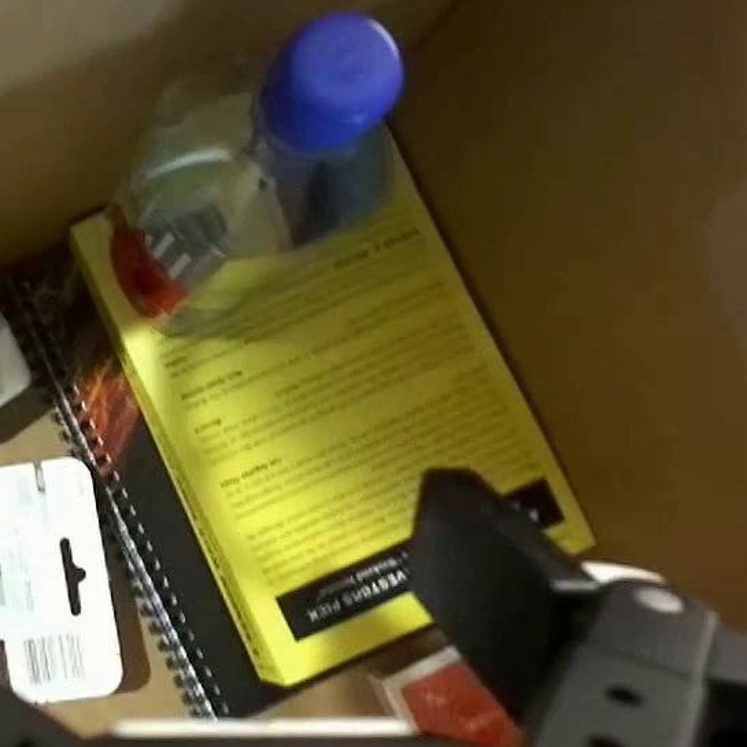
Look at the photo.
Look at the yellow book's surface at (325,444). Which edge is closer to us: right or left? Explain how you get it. Normal (right, down, forward): (0.35, -0.14, -0.93)
Result: Left
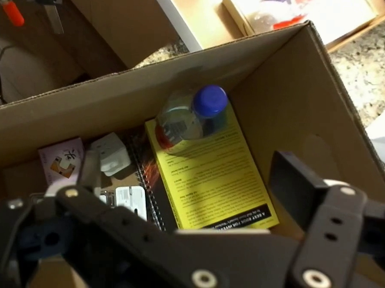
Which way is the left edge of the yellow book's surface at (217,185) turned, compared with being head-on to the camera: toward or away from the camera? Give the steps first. Normal (right, down, forward): (0.24, -0.16, -0.96)
Result: Toward
